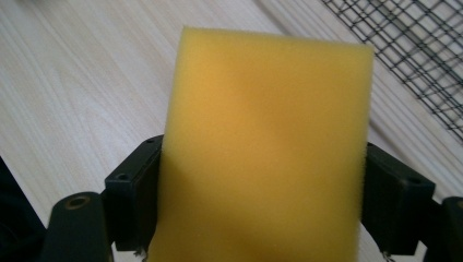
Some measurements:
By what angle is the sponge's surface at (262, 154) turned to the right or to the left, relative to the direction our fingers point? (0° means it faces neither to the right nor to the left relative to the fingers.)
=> Left by 4 degrees.
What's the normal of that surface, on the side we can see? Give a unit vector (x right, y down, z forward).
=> (-0.06, -0.05, -1.00)
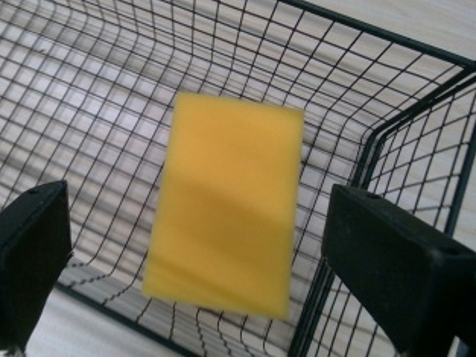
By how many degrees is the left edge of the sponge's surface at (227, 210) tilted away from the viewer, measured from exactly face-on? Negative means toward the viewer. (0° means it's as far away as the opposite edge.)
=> -8
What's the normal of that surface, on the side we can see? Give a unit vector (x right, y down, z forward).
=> (0.16, -0.23, -0.96)
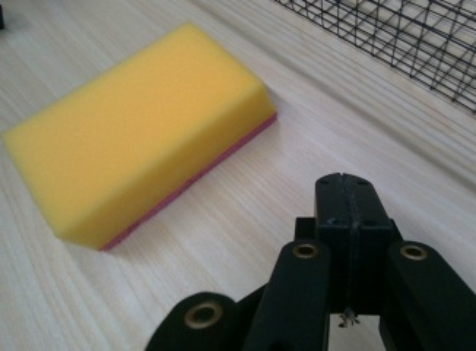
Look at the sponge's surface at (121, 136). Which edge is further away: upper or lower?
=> Upper.
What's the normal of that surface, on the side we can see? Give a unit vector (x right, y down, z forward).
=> (-0.27, -0.42, -0.87)
